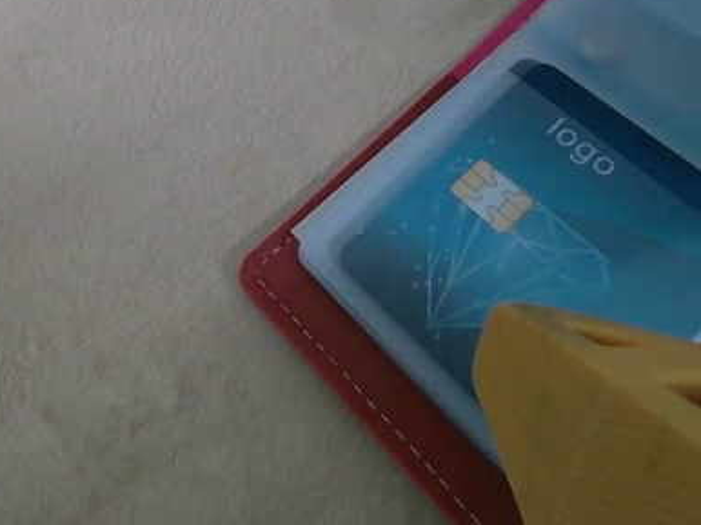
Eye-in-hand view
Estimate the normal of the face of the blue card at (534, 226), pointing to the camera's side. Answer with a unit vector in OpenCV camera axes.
[0.06, -0.17, -0.98]
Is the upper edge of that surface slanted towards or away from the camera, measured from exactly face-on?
Away
